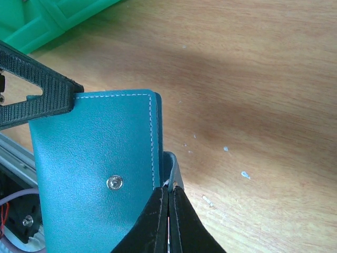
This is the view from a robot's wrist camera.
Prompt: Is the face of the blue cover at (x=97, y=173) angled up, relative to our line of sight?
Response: No.

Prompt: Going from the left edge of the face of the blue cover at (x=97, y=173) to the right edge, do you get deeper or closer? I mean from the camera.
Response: Closer.

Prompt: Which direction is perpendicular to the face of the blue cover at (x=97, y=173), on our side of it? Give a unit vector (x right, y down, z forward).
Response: (-0.09, 0.10, -0.99)

